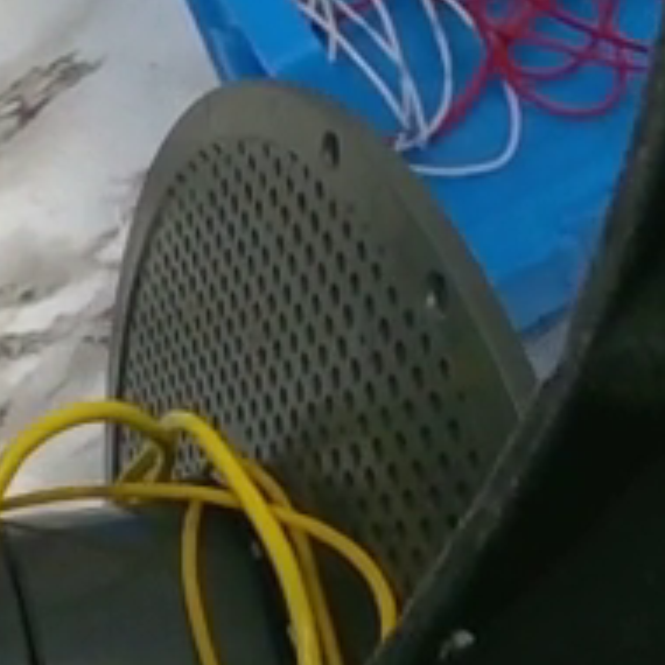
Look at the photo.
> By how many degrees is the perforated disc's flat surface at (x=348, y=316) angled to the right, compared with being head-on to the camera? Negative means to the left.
-63
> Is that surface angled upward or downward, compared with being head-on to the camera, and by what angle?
up by 5°
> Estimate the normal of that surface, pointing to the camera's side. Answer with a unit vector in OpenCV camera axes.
(-0.89, -0.04, -0.45)
